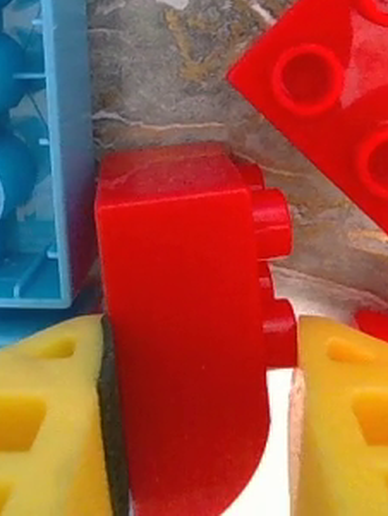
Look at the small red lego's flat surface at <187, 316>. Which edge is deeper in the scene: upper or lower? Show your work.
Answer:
Normal (right, down, forward): (-0.05, 0.29, -0.96)
Result: the lower edge
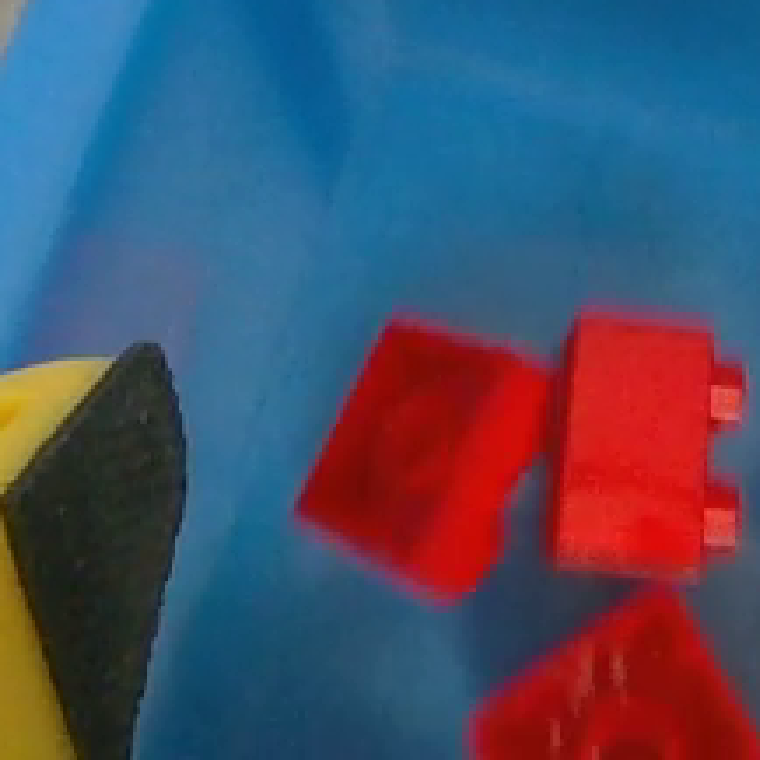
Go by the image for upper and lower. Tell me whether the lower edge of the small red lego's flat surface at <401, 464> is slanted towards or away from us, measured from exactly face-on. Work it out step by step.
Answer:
Normal (right, down, forward): (-0.55, -0.39, -0.74)
Result: towards us
